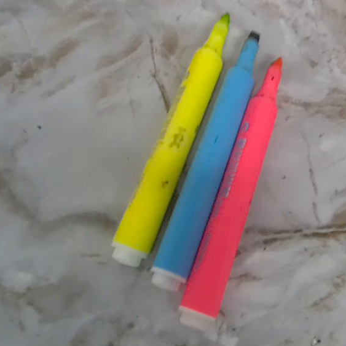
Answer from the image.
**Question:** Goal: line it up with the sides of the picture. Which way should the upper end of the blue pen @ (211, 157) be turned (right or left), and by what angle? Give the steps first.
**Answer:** Ends: upper (255, 32); lower (164, 289)
Result: Turn it left by 20°.

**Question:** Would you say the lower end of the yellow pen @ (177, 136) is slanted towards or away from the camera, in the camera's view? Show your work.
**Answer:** Ends: lower (125, 264); upper (227, 14)
Axis, upper to lower (right, down, forward): x=-0.37, y=0.89, z=-0.27
Result: Towards.

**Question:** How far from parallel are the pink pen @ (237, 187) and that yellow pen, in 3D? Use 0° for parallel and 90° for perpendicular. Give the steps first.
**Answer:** Ends: lower (193, 327); upper (278, 57)
Axis, upper to lower (right, down, forward): x=-0.36, y=0.89, z=-0.28
Other ends: upper (227, 14); lower (125, 264)
Other axis, lower to upper: x=0.37, y=-0.89, z=0.27
Result: 1°.

